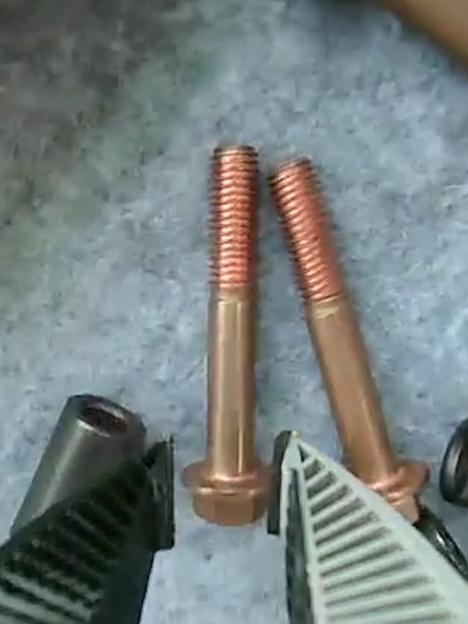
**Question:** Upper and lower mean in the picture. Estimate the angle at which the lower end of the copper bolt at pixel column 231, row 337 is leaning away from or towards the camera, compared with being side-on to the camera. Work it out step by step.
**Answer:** Ends: lower column 228, row 525; upper column 234, row 146
Axis, upper to lower (right, down, forward): [-0.01, 1.00, 0.06]
Result: 6° away

